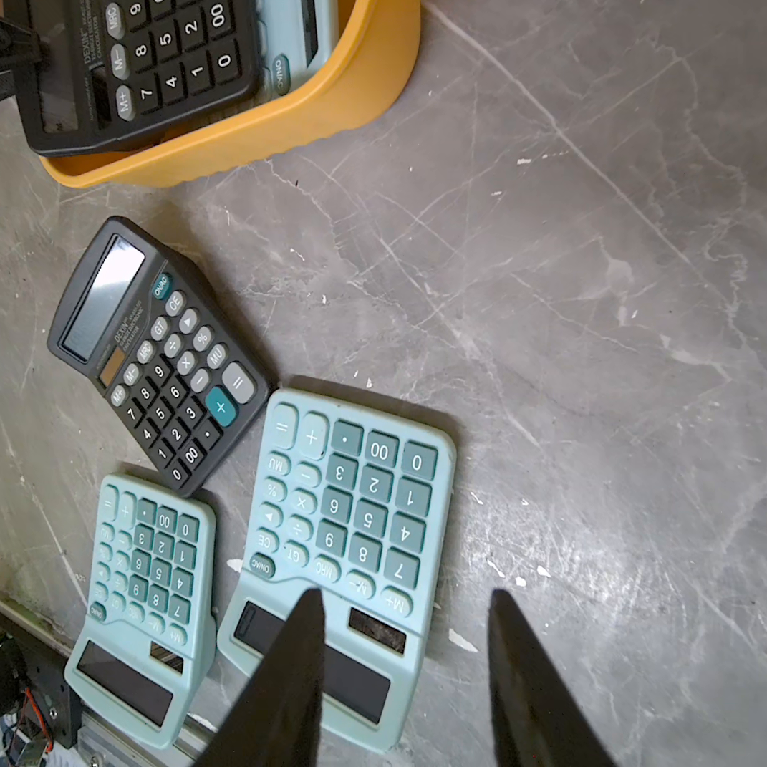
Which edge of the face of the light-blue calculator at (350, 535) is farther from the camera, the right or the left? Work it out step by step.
Normal (right, down, forward): x=-0.45, y=0.00, z=-0.89
Result: Left
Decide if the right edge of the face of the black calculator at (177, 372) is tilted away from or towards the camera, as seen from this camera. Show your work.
Normal (right, down, forward): x=-0.40, y=0.24, z=-0.89
Result: Towards
